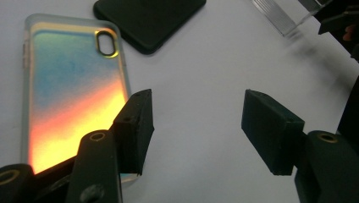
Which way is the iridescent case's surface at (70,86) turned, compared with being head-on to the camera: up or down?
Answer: up
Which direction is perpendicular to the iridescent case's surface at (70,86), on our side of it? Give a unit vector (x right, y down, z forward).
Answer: (0.41, -0.43, -0.80)
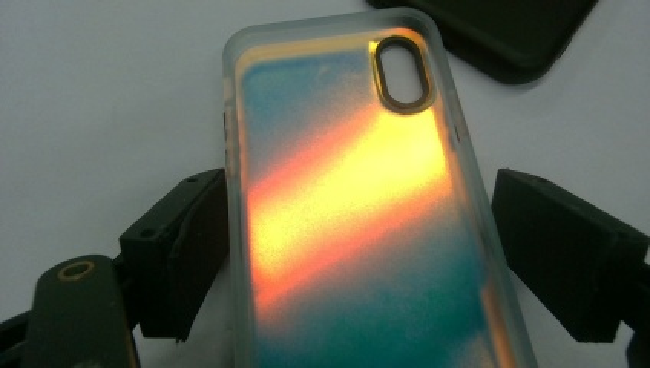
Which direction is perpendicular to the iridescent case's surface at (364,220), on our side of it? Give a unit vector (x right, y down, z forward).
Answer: (-0.06, -0.29, -0.95)
